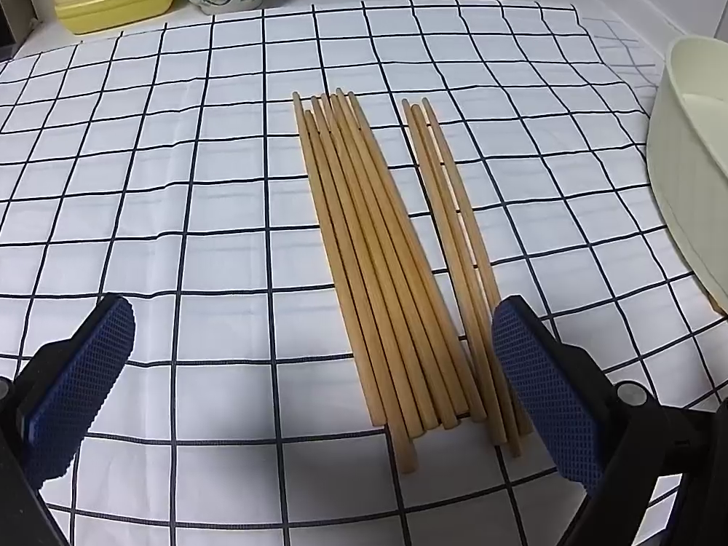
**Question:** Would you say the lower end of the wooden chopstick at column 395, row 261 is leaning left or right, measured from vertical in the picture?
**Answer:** right

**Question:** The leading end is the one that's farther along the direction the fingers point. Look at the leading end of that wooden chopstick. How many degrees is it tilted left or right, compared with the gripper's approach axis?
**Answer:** 12° left

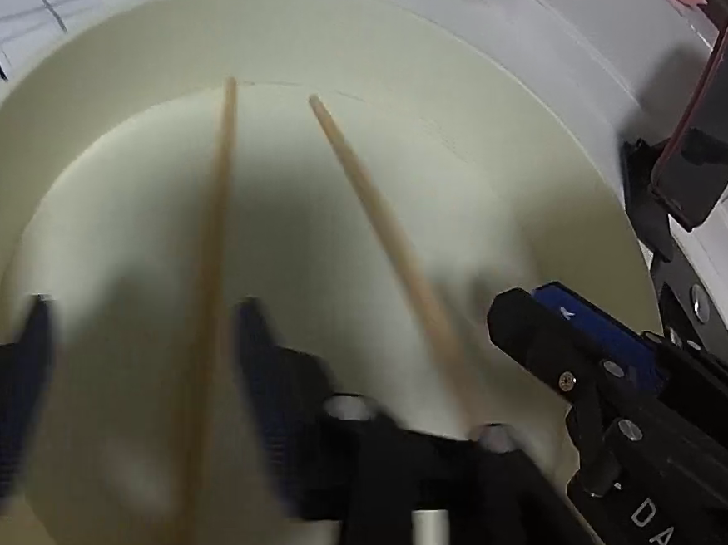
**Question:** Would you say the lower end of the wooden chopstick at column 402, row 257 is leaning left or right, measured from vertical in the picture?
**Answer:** right

